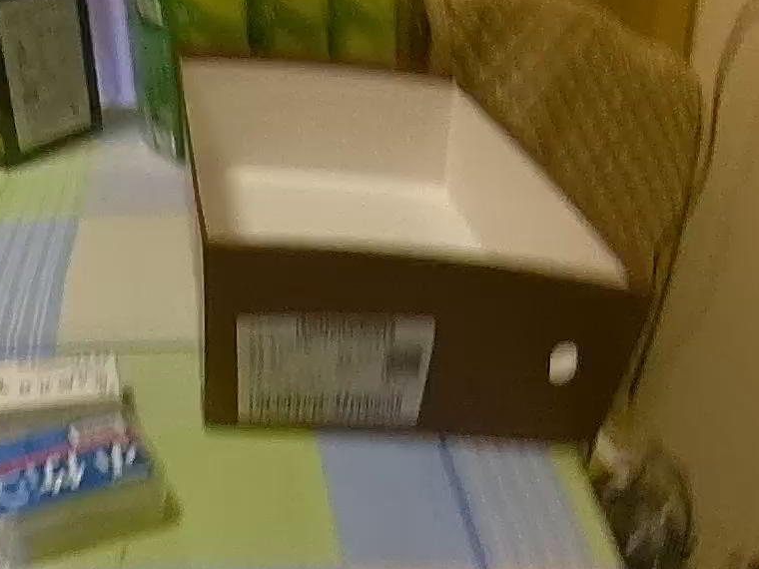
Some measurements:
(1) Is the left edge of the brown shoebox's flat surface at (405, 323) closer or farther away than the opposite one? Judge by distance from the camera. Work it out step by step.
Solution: Normal (right, down, forward): [0.22, 0.53, -0.82]
Result: Closer.
